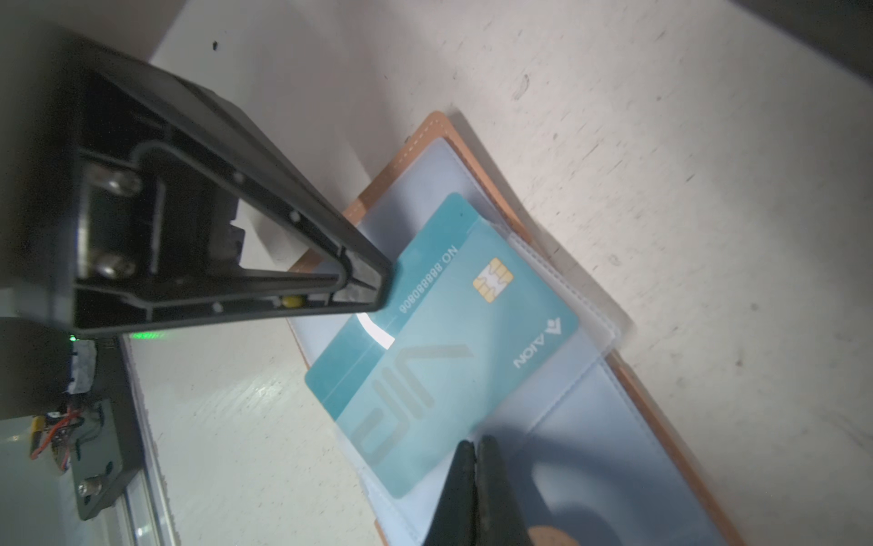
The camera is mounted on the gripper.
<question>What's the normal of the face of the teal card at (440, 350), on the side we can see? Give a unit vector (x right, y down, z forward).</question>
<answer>x=-0.40, y=-0.08, z=-0.91</answer>
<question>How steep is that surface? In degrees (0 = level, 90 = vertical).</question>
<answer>3°</answer>
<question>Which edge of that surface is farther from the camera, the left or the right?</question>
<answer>the left edge</answer>
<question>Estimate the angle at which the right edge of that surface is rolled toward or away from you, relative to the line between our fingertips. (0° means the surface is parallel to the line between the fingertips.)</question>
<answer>toward me by 21°</answer>
